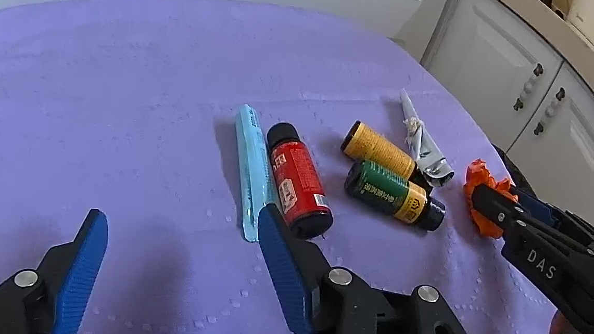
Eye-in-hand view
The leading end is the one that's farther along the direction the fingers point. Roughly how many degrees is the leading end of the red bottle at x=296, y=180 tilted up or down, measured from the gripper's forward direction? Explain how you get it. Ends: upper x=277, y=123; lower x=313, y=238
Axis, lower to upper (right, down, forward): [-0.26, -0.74, 0.62]
Fingers: [-0.35, -0.35, 0.87]
Result: 27° up
